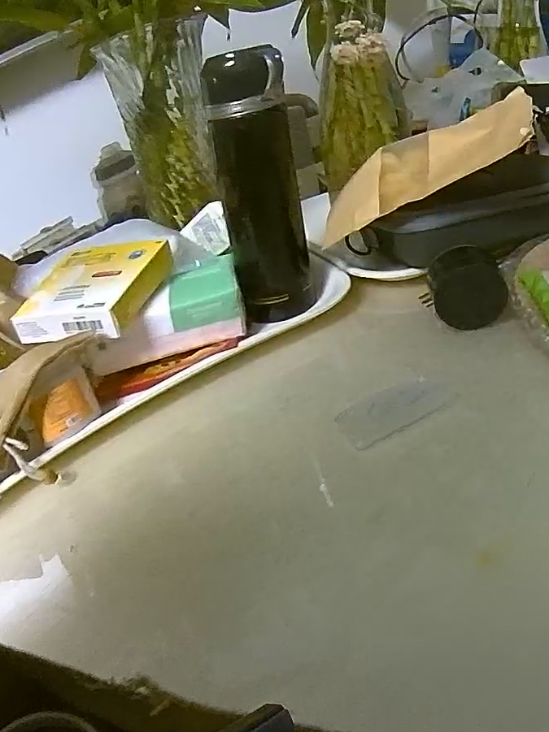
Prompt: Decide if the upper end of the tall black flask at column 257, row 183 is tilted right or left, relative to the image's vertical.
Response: Left.

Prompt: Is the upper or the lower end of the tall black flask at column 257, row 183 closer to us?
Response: Upper.

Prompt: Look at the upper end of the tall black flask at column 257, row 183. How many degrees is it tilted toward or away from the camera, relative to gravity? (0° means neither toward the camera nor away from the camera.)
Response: 0°.

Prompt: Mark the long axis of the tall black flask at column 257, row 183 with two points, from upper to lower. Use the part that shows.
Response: column 238, row 49 and column 283, row 319

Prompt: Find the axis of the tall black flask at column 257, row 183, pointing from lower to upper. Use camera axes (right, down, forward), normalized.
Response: x=-0.23, y=-0.83, z=-0.51

